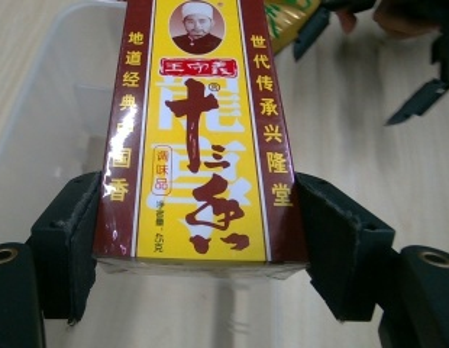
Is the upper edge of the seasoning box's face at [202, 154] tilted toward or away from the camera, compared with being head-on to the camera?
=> away
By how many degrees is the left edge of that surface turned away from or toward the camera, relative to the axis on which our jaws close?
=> 0 degrees
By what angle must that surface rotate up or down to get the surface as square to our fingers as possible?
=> turn it down by 43 degrees
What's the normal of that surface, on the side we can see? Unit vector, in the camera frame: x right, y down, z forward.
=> [0.16, -0.43, -0.89]
